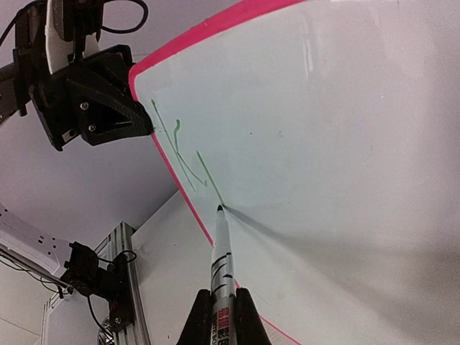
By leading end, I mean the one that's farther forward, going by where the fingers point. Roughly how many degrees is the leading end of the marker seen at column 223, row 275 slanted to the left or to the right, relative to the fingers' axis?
1° left

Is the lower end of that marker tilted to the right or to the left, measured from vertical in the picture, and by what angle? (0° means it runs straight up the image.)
1° right

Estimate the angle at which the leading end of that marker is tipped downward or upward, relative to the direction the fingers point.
1° down

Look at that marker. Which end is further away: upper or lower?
Upper

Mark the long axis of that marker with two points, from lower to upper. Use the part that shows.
column 223, row 344 and column 222, row 205

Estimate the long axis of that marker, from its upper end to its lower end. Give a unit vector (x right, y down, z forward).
[0.03, 0.42, -0.91]

